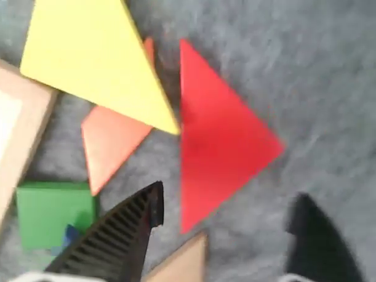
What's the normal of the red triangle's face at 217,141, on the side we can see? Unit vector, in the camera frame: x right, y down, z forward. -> x=0.06, y=0.30, z=-0.95
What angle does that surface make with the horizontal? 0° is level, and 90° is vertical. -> 0°
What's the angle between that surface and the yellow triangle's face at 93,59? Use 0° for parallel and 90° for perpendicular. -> 8°
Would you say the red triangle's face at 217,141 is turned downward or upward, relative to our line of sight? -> Downward
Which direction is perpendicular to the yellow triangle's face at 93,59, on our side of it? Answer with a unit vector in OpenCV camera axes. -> x=-0.01, y=0.18, z=-0.98
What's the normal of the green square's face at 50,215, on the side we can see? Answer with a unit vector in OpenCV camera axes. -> x=0.11, y=0.30, z=-0.95
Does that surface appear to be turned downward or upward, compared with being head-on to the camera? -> Downward
